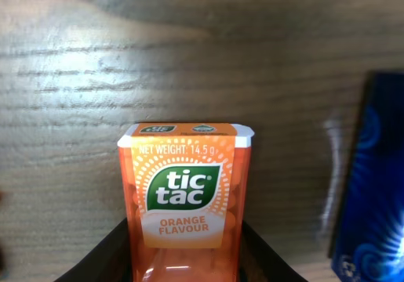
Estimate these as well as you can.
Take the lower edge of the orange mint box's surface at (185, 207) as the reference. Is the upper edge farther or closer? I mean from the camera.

Closer

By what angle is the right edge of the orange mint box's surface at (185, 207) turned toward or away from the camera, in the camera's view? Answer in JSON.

{"direction": "away", "degrees": 2}

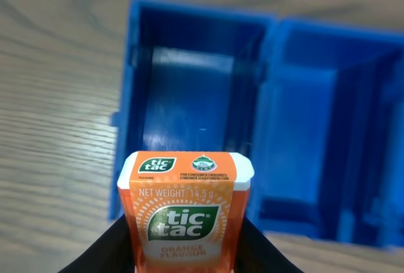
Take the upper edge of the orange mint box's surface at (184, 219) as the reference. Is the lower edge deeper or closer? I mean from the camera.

Deeper

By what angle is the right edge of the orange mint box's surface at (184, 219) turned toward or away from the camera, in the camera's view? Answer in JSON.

{"direction": "away", "degrees": 1}

